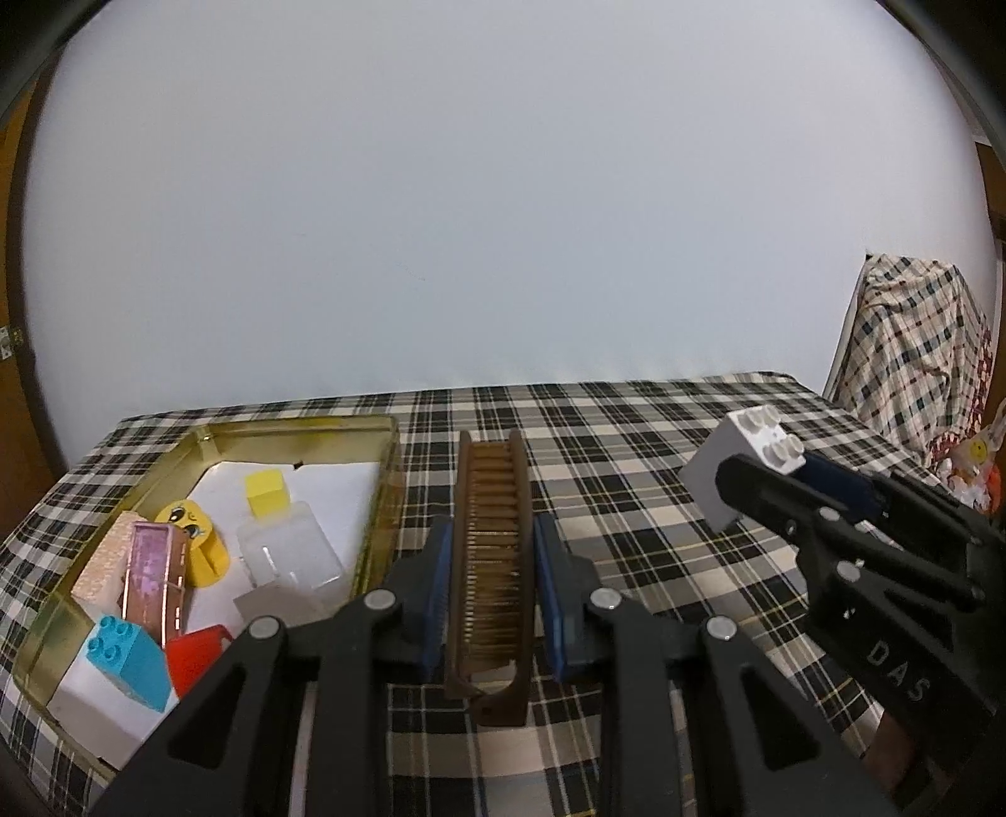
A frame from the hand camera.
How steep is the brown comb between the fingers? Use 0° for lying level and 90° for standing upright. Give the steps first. Ends: upper (x=493, y=430); lower (x=483, y=727)
Axis, lower to upper (right, down, forward): x=0.01, y=-0.75, z=0.66
Up: x=0.03, y=-0.91, z=-0.42
Result: 24°.
